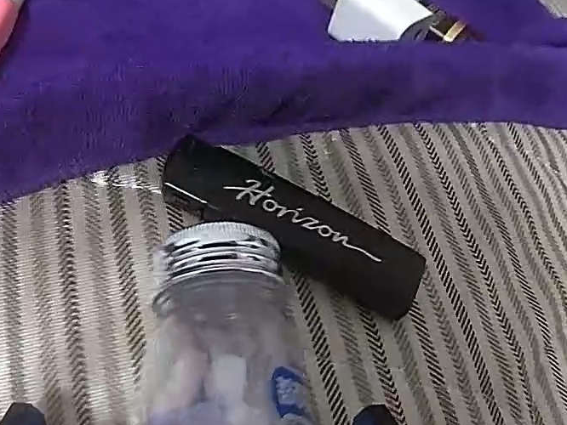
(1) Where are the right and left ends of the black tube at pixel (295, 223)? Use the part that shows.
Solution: (416, 298) and (171, 151)
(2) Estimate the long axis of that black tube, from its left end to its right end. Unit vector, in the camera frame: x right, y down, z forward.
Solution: [0.86, 0.51, -0.07]
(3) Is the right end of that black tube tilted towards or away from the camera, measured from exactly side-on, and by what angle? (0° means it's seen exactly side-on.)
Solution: 3° towards the camera
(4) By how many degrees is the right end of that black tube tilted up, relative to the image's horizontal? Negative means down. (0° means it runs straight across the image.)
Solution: -31
